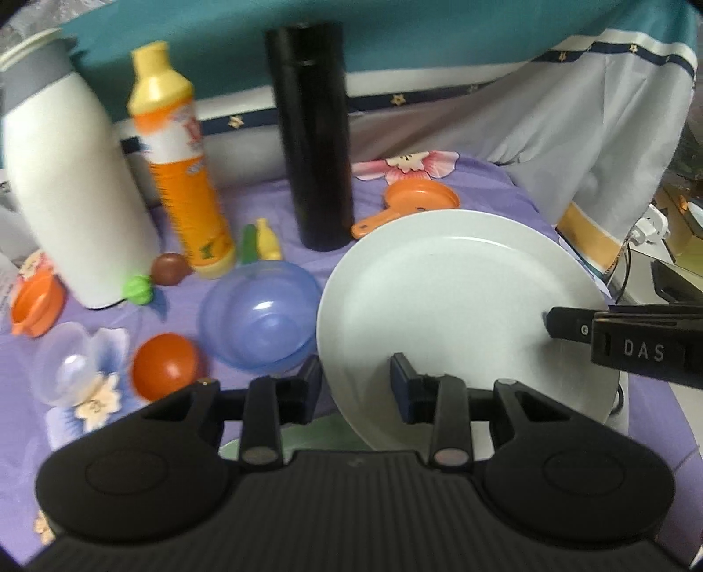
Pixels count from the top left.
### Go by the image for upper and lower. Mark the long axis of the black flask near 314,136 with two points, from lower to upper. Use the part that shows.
328,251 and 303,23

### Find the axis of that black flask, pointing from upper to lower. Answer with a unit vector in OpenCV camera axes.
(0.05, 0.68, 0.73)

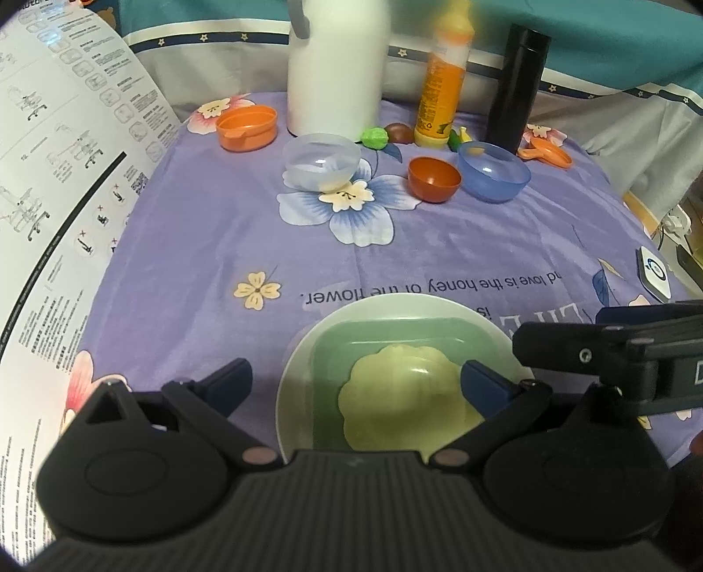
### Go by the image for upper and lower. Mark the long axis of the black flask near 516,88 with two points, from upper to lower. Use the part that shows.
531,29 and 499,148

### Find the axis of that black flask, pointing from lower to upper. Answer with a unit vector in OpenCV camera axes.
(0.05, -0.64, -0.77)

